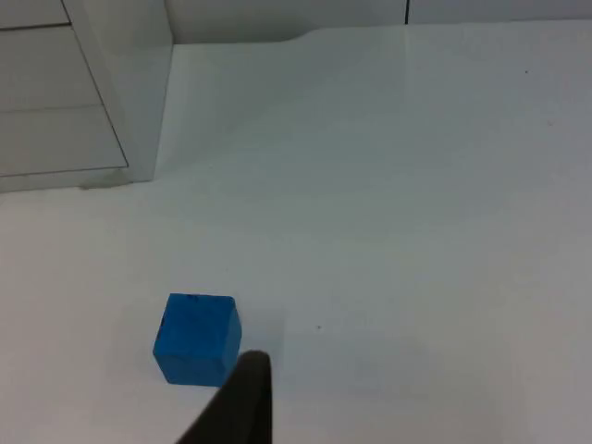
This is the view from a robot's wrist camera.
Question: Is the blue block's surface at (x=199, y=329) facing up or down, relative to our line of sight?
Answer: Up.

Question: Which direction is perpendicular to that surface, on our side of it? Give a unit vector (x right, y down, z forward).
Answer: (-0.06, -0.65, -0.76)

